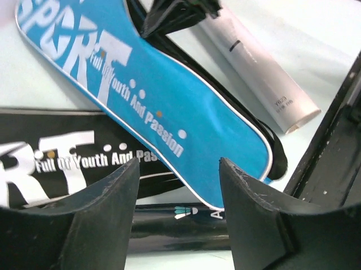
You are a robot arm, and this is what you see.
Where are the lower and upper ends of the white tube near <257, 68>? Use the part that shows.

<304, 124> and <210, 12>

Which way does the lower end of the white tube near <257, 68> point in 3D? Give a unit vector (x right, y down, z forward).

[0.45, 0.81, -0.39]

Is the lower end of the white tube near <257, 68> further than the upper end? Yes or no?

No

